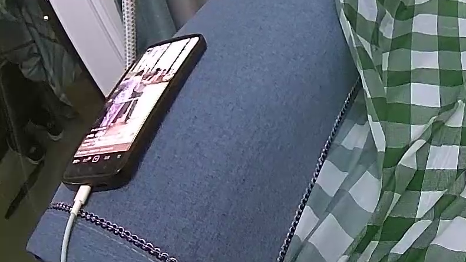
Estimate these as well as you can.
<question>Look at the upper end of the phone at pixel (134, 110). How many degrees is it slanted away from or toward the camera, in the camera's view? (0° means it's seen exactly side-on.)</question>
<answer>away by 35 degrees</answer>
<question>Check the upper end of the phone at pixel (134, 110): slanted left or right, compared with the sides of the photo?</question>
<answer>right</answer>
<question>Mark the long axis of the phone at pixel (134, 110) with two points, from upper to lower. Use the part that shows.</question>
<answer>(195, 29) and (82, 197)</answer>
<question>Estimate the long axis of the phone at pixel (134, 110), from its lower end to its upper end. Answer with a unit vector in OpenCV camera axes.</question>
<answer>[0.37, -0.70, 0.61]</answer>
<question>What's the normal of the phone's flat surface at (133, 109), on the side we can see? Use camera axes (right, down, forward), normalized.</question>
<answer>[-0.38, -0.71, -0.59]</answer>
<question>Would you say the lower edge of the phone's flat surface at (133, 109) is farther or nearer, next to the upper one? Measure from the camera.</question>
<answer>nearer</answer>
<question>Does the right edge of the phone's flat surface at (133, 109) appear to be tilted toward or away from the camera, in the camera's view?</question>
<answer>toward</answer>
